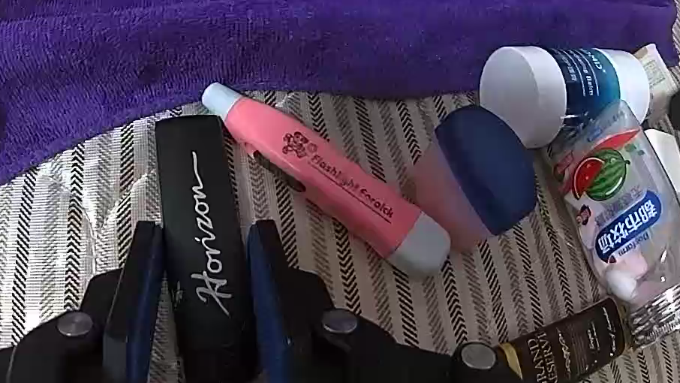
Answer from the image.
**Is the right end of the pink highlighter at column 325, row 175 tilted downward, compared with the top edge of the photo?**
yep

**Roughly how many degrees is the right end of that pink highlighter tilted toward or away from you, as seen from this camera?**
toward by 6 degrees

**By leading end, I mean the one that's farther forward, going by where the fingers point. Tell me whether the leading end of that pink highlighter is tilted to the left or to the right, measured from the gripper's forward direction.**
left

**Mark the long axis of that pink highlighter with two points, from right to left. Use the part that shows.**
column 443, row 263 and column 206, row 88

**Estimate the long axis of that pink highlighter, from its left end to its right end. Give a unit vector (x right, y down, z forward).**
[0.80, 0.59, -0.05]

